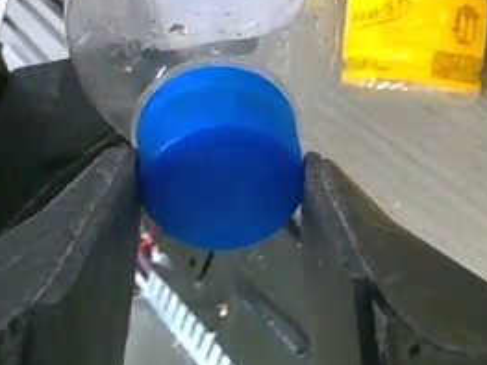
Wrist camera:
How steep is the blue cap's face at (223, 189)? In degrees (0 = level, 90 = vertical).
59°
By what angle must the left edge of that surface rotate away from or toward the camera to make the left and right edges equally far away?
0°
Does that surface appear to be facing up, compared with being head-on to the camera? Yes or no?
no
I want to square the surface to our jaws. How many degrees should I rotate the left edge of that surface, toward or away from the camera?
turn it away from the camera by 1°
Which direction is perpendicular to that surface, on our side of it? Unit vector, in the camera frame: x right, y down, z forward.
x=0.02, y=0.60, z=-0.80
